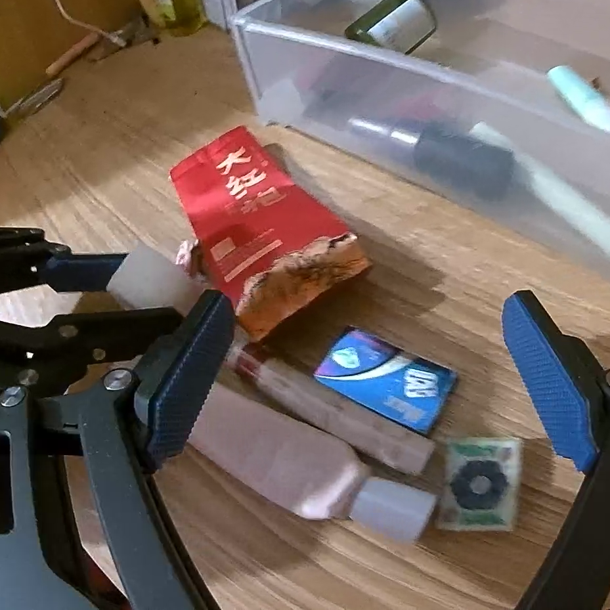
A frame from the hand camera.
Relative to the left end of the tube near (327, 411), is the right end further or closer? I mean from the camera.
closer

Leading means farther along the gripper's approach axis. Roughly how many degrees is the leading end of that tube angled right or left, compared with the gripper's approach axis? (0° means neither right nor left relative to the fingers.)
left by 62 degrees

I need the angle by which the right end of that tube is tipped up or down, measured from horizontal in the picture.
down by 30 degrees

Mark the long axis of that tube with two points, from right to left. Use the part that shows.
(428, 463) and (231, 349)

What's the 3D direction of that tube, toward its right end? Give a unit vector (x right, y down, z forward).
x=0.80, y=0.45, z=-0.39

